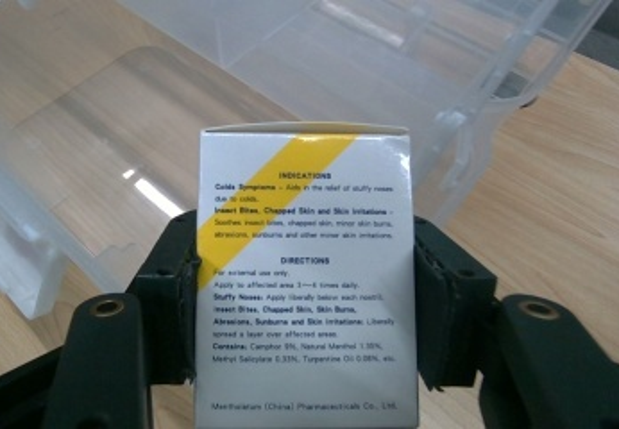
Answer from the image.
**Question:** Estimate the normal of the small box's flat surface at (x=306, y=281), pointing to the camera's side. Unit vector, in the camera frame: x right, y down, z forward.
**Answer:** (0.11, -0.15, -0.98)

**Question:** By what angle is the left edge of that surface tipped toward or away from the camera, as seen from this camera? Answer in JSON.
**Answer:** {"direction": "toward", "degrees": 6}

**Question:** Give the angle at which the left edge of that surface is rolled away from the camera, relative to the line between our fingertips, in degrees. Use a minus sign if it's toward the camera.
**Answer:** 1

